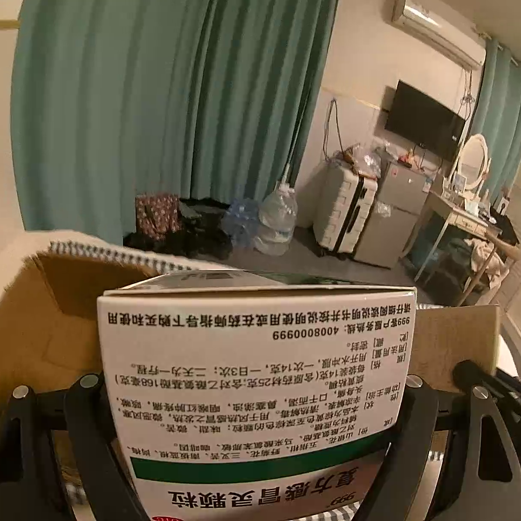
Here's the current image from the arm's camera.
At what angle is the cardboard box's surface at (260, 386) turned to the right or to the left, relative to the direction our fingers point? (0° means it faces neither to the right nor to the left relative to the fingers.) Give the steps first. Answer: Normal (right, down, forward): (0.21, -0.07, -0.97)
Fingers: (-0.05, -0.28, 0.96)
Result: 10° right.
